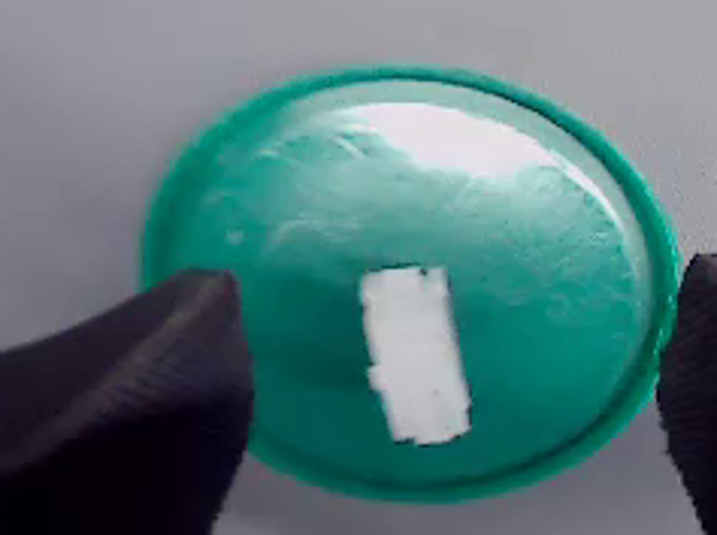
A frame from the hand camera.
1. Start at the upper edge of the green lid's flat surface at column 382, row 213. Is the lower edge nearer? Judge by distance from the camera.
No
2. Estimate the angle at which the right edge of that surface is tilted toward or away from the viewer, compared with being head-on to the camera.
Toward the viewer by 5 degrees
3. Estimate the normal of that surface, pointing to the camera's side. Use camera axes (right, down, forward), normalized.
[-0.11, 0.25, -0.96]
